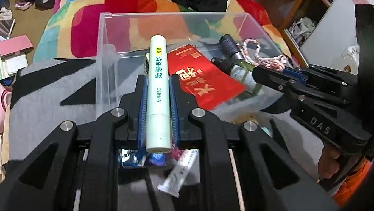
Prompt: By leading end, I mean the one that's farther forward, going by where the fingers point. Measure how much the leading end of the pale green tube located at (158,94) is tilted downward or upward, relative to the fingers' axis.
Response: 20° up.

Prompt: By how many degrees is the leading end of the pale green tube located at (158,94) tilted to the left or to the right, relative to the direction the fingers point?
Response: 0°.

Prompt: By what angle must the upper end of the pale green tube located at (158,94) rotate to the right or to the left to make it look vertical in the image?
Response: 0°.

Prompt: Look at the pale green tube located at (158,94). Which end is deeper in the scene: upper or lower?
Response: Upper.

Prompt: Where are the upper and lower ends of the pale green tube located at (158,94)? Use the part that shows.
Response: (158,35) and (158,153)

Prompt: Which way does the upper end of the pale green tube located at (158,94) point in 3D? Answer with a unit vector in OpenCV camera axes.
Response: x=-0.11, y=-0.85, z=0.52

